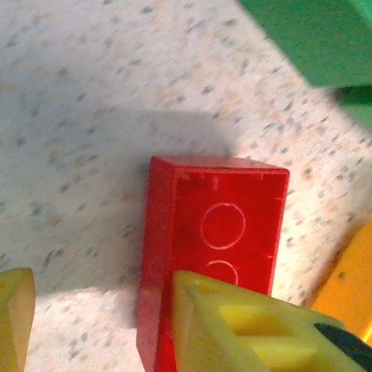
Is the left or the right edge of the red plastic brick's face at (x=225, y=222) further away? The right edge.
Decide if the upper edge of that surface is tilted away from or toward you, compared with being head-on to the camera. Toward.
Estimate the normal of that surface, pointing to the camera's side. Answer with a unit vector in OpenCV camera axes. (0.32, 0.24, -0.92)
